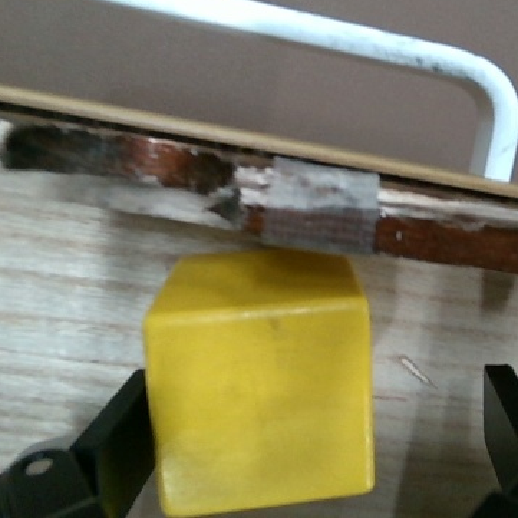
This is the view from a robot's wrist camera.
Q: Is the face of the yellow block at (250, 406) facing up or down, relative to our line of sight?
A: down
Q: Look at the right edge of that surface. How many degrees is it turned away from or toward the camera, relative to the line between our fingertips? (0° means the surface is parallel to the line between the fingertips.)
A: 8° away
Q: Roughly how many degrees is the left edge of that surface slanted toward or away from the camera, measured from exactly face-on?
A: 2° away
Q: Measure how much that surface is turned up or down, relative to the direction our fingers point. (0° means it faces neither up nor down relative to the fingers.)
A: 2° down
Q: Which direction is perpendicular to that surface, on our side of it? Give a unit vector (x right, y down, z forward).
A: x=-0.02, y=0.29, z=-0.96
